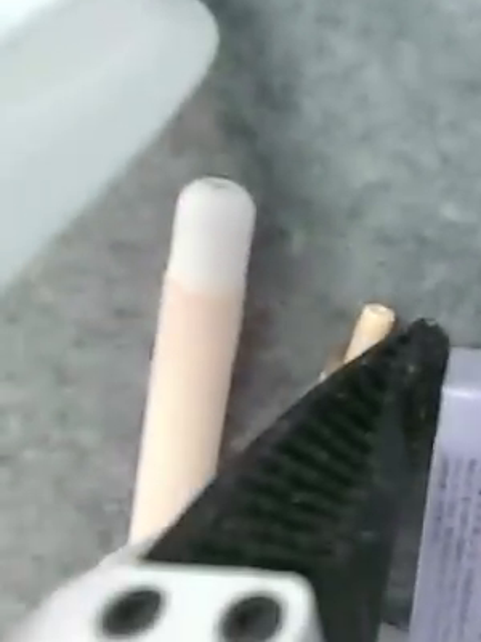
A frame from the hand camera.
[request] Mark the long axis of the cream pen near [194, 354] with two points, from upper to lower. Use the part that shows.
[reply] [225, 179] and [161, 545]
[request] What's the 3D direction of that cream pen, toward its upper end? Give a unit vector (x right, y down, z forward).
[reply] [0.15, -0.91, -0.40]
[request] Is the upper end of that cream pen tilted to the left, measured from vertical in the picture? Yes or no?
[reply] No.
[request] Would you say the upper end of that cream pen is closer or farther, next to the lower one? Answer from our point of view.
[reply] Closer.
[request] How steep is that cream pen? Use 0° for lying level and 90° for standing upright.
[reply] 0 deg.
